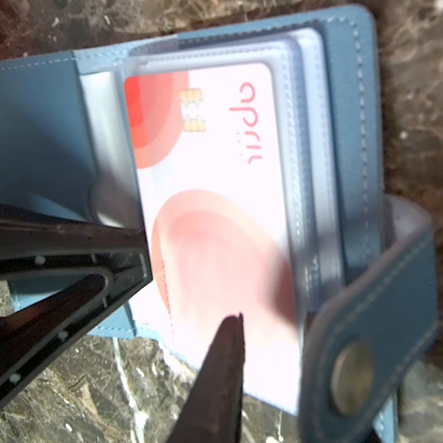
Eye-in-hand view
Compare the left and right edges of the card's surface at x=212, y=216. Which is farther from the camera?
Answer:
Left
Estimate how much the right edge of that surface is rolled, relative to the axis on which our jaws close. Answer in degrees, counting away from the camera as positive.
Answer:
-33
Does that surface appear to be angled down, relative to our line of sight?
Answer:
Yes
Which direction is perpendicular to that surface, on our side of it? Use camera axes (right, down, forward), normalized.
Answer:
[-0.63, 0.38, -0.68]
